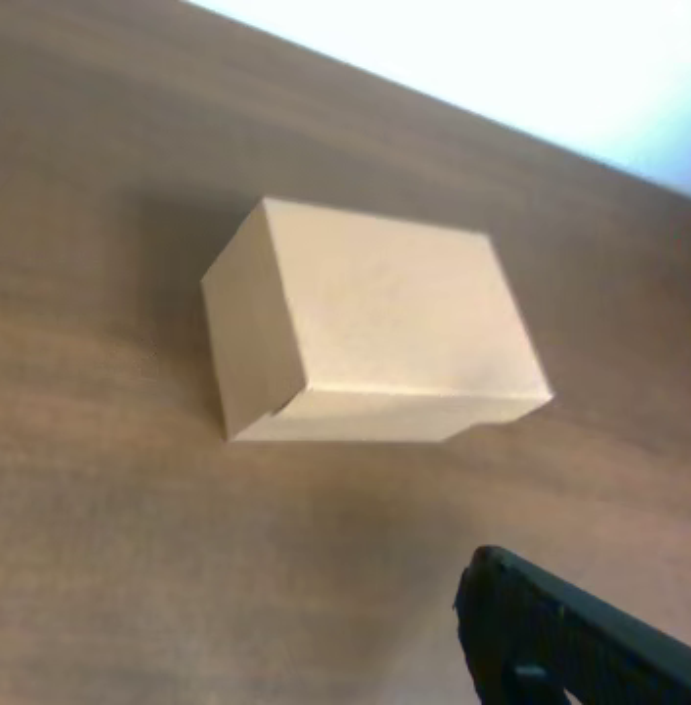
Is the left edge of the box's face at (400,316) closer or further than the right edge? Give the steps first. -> Normal (right, down, forward): (0.56, -0.44, -0.70)
Result: Closer
